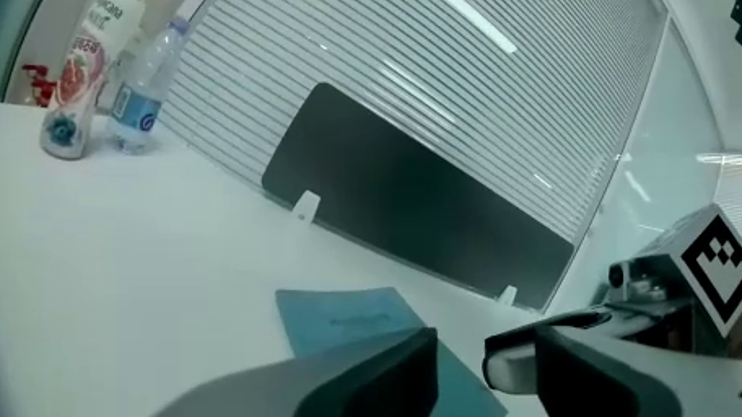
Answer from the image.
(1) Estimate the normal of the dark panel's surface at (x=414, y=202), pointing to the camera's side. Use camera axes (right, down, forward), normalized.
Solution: [0.01, 0.17, -0.98]
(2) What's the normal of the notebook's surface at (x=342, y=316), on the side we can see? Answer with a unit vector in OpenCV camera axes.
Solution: [0.35, -0.90, -0.25]
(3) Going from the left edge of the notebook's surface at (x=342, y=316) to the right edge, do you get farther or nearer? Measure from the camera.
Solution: Farther
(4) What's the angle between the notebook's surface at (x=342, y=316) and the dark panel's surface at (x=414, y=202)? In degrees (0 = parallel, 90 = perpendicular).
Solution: 85°
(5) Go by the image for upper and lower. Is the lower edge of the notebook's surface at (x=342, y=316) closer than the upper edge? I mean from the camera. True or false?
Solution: True
